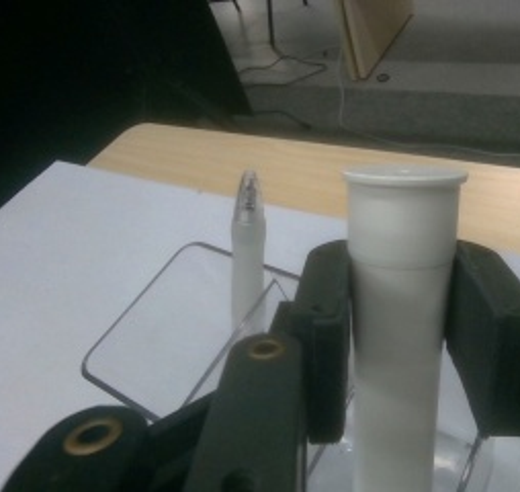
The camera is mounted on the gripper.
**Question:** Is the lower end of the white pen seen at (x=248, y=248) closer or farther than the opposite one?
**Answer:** Farther.

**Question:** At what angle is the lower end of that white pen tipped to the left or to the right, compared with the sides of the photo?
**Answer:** 3° to the left.

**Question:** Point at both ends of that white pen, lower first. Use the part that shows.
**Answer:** (x=244, y=327) and (x=251, y=171)

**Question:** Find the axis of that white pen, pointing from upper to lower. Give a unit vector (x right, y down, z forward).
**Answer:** [-0.05, 0.86, 0.51]

